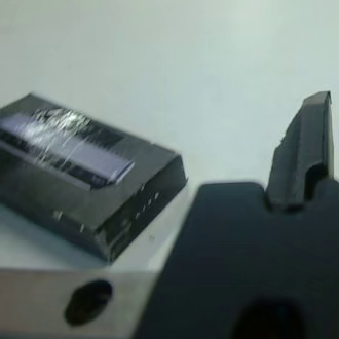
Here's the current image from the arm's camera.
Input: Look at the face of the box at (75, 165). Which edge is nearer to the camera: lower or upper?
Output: Lower
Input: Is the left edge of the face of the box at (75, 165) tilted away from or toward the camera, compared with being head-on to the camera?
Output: Away
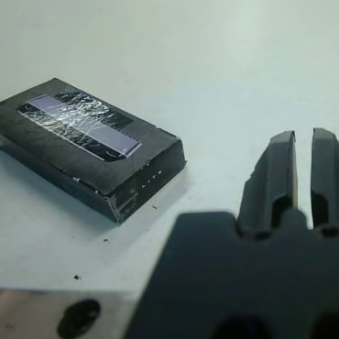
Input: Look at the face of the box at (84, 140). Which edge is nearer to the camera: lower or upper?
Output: Lower
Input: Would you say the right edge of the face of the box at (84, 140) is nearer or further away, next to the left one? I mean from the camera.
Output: Nearer
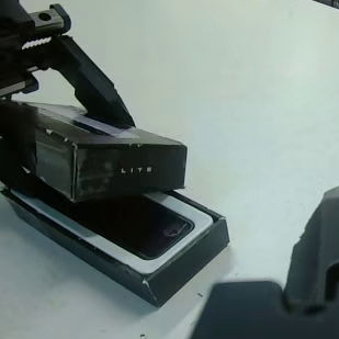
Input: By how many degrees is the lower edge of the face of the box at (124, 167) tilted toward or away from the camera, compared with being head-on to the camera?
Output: Away by 19 degrees
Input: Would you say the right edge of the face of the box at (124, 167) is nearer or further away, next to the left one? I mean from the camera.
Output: Further away
